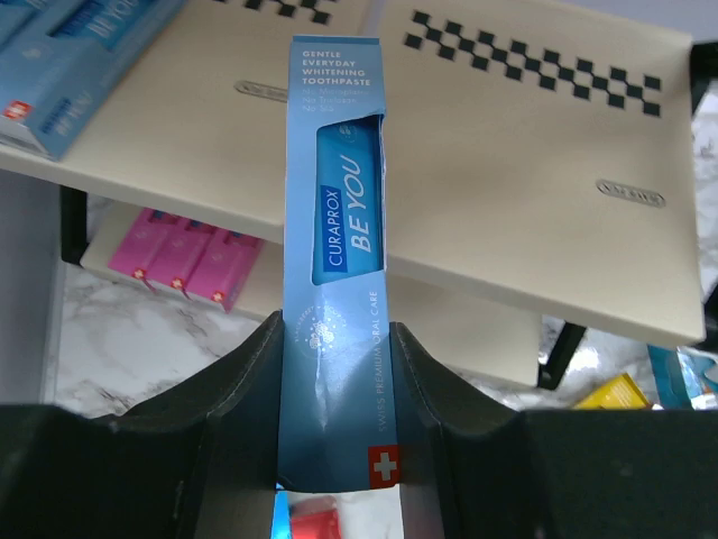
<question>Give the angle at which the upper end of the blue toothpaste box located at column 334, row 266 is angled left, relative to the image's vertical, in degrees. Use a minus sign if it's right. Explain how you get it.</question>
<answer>Ends: upper column 328, row 37; lower column 340, row 491
Result: 1</answer>
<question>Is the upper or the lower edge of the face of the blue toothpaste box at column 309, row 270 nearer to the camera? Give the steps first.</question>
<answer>Normal (right, down, forward): (0.09, -0.33, -0.94)
Result: The lower edge</answer>
